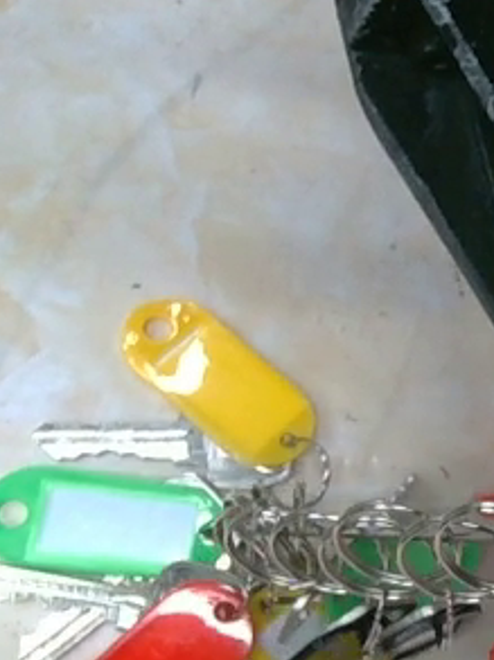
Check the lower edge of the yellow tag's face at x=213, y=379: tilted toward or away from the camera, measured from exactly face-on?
Toward
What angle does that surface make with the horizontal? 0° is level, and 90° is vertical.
10 degrees
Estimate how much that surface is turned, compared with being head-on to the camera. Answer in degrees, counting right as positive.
-10
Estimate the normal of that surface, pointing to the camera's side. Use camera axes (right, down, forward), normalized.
x=-0.13, y=-0.35, z=-0.93
